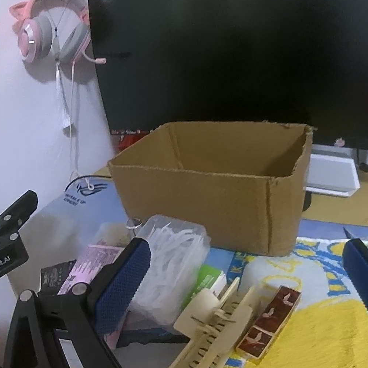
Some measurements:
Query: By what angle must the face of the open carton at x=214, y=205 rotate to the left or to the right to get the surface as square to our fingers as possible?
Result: turn it 16 degrees right
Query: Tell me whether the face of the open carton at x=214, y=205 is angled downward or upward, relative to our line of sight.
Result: down
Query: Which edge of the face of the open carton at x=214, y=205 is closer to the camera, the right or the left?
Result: right
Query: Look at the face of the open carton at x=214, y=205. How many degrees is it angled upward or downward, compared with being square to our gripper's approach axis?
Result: 17 degrees down
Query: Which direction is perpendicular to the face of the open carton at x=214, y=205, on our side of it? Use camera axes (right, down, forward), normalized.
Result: (-0.48, 0.54, -0.69)
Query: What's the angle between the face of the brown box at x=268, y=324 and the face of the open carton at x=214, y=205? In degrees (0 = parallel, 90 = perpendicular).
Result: 86 degrees
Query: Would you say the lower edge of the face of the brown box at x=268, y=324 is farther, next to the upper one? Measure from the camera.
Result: nope
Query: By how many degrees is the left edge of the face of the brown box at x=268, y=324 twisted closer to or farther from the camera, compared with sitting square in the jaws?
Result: 1 degree farther
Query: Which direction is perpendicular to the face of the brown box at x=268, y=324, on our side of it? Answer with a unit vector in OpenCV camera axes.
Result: (-0.14, -0.87, -0.47)
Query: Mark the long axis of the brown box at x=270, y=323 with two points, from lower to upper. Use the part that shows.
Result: x=246, y=356 and x=291, y=287
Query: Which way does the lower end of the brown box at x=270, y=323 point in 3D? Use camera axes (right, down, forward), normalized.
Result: (-0.71, 0.42, -0.56)
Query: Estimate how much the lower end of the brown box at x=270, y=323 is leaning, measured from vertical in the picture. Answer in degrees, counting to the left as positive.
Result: 33
